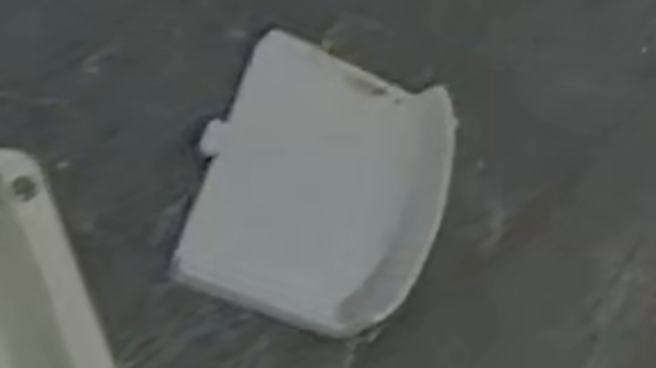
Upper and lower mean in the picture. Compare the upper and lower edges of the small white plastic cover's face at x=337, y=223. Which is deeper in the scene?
the upper edge

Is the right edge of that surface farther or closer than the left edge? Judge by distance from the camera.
farther

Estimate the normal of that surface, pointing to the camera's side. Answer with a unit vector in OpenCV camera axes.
(0.56, -0.31, -0.77)

